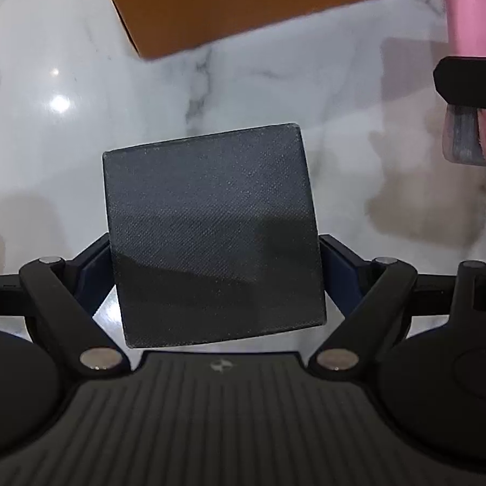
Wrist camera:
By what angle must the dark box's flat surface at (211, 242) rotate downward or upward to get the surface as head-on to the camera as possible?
turn it 3 deg up

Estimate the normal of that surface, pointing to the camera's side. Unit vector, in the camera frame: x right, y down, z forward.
x=0.03, y=0.05, z=-1.00

